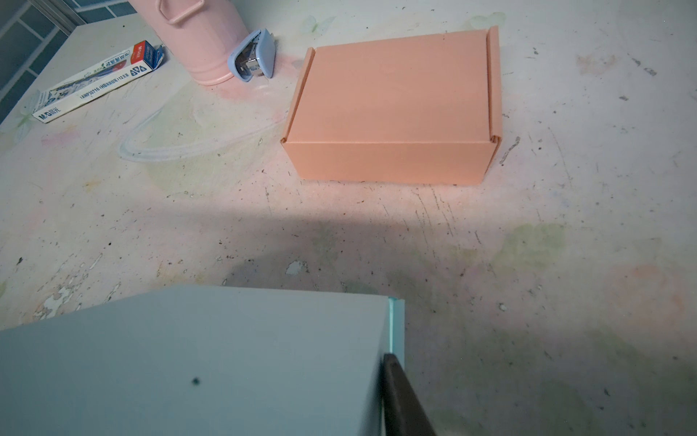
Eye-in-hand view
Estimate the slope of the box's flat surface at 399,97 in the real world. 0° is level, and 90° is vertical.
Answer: 0°.
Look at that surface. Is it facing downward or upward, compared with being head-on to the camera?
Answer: Up.
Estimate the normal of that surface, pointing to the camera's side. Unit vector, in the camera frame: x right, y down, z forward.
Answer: [-0.22, -0.42, -0.88]
